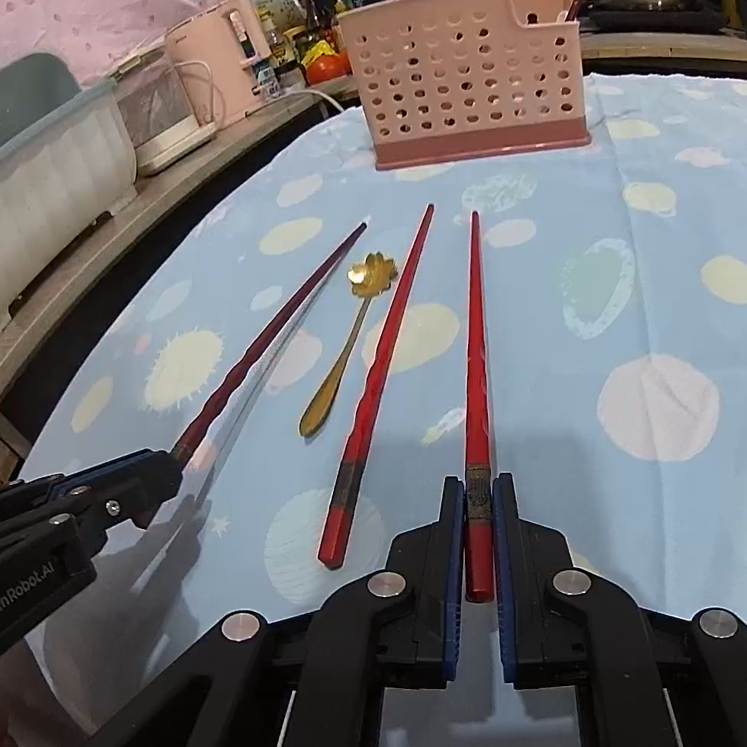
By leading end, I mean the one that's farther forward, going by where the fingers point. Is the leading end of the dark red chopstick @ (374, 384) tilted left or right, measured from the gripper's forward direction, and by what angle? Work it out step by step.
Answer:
Ends: upper (431, 204); lower (328, 567)
Axis, lower to upper (right, down, forward): (0.22, -0.73, 0.65)
Fingers: (0.21, -0.25, 0.94)
Result: right by 4°
